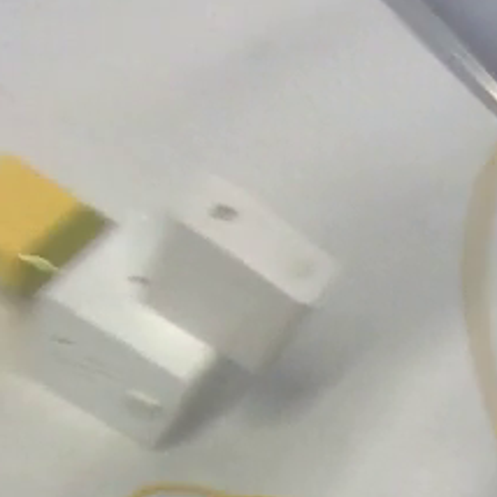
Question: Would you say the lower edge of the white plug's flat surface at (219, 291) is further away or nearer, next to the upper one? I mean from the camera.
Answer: Further away

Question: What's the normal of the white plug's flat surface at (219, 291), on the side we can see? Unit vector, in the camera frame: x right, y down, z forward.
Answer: (-0.49, 0.56, -0.66)

